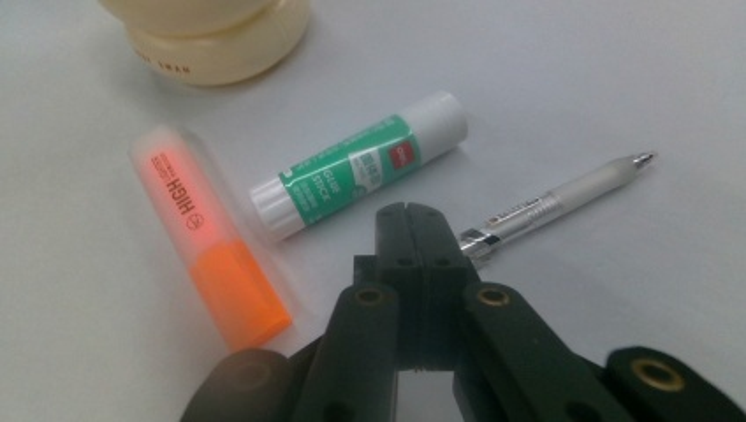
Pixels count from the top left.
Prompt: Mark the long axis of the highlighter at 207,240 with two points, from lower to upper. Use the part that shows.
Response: 261,343 and 150,131

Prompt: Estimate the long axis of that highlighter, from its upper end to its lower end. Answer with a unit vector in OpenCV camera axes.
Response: x=0.57, y=0.70, z=-0.42

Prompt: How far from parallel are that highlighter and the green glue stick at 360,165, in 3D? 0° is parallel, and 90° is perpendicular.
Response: 87 deg

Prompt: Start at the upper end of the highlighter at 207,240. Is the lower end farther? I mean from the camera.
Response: nope

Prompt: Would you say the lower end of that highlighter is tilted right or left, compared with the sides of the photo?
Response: right

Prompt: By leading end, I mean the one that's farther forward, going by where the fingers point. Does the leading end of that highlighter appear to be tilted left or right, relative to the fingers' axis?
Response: left

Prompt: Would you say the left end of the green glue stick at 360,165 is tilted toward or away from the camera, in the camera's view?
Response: toward the camera

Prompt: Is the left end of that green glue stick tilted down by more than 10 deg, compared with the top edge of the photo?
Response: yep

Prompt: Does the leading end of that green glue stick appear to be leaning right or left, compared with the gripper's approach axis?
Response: right

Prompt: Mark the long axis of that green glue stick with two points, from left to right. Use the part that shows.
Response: 261,222 and 461,108

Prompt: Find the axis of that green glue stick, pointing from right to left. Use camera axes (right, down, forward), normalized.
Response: x=-0.84, y=0.51, z=-0.18

